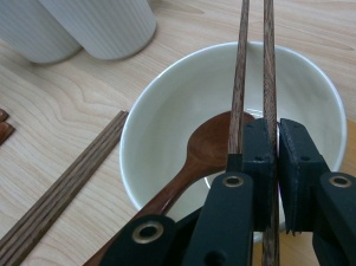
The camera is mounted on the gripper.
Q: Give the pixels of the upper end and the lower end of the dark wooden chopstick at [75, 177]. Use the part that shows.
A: [128, 113] and [0, 264]
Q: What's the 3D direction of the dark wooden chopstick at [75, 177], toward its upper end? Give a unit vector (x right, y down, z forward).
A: x=0.55, y=-0.80, z=0.22
